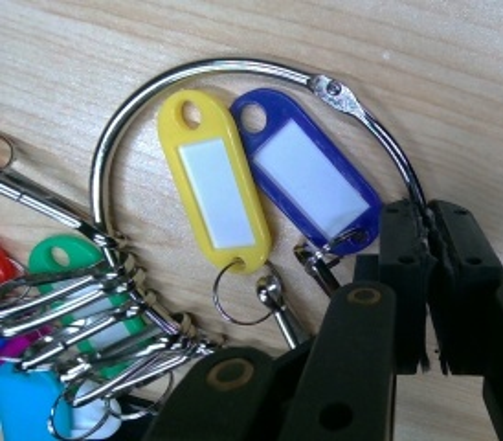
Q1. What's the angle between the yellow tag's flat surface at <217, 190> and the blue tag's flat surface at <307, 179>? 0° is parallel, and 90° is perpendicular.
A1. 1 deg

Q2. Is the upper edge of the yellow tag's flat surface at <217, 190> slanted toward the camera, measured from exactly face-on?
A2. Yes

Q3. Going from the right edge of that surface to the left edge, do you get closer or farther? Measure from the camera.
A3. Farther

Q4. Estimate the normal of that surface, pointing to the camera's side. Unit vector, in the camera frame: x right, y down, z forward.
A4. (-0.31, 0.34, -0.88)

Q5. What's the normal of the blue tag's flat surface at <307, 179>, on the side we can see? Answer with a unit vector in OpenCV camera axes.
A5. (-0.32, 0.36, -0.88)

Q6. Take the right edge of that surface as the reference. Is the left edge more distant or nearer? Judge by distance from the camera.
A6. More distant

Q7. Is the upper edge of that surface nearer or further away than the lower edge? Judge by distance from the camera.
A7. Nearer

